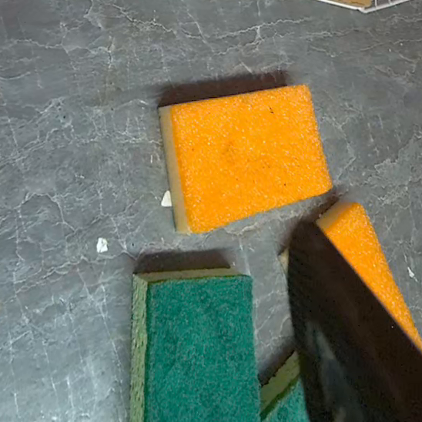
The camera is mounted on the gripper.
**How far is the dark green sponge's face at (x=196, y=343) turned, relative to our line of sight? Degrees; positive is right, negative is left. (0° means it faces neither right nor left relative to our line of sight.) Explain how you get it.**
Normal (right, down, forward): (0.58, 0.03, -0.81)
Result: 34

